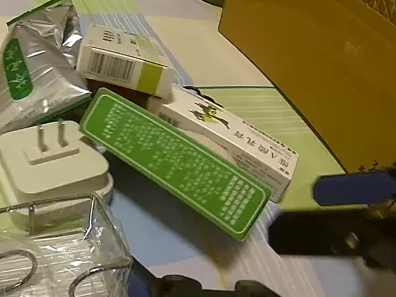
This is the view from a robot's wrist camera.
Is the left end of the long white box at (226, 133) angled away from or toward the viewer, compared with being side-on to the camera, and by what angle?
away from the viewer by 8 degrees

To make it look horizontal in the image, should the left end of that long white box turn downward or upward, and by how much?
turn it downward by 32 degrees

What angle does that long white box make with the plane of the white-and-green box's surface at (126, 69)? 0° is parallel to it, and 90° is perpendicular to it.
35 degrees

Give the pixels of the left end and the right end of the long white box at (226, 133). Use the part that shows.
(155, 91) and (293, 179)

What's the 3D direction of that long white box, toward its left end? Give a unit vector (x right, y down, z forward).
x=-0.84, y=-0.52, z=0.17

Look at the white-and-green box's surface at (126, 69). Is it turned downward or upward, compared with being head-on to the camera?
downward

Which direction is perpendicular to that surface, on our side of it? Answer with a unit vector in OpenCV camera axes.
x=0.21, y=0.46, z=-0.86

